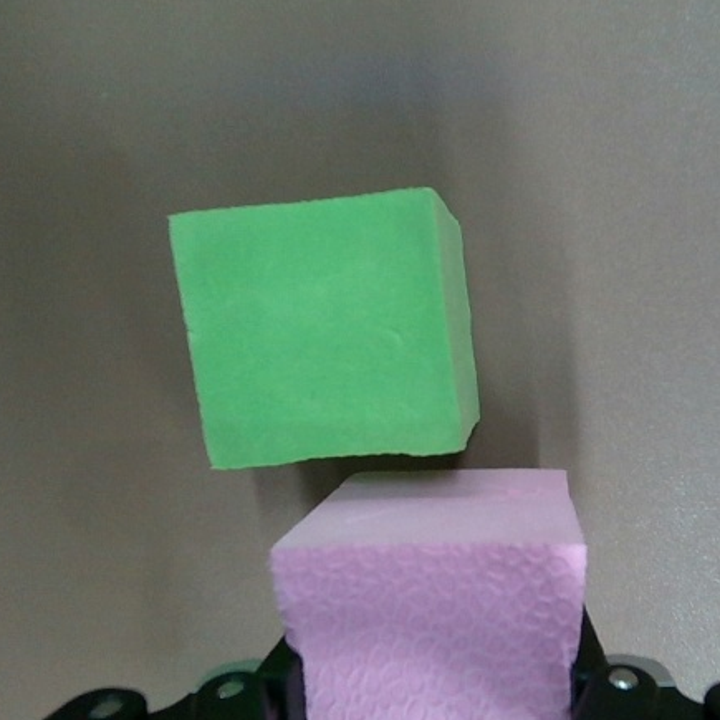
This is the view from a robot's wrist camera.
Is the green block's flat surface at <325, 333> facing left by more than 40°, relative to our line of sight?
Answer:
No.
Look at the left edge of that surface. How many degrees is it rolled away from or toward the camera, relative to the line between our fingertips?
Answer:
Away from the camera by 4°.
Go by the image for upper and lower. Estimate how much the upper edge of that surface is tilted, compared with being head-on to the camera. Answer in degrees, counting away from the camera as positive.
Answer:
2
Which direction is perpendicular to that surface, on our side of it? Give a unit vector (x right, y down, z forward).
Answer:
x=-0.26, y=0.01, z=-0.97
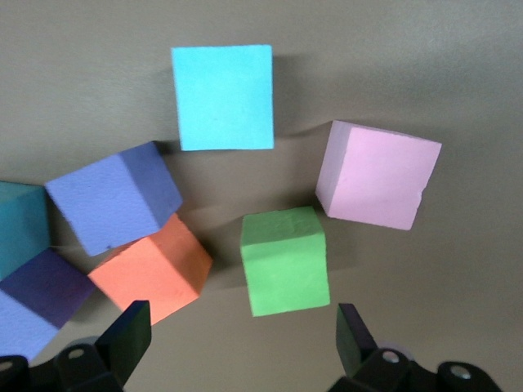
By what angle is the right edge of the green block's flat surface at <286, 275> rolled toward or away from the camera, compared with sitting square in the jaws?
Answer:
0°.
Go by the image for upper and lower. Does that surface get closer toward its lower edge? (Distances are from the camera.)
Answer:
No.
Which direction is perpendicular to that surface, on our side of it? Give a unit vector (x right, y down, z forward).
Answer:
x=-0.01, y=0.28, z=-0.96
